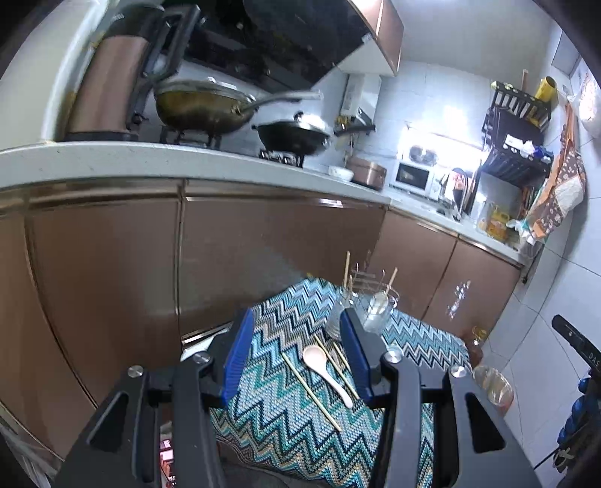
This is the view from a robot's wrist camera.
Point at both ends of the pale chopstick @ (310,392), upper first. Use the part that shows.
(281,352) and (341,431)

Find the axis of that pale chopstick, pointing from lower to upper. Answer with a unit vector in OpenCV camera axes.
(-0.51, -0.38, 0.77)

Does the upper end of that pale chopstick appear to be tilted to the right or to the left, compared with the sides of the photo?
Left

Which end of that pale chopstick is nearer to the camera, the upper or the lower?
Lower

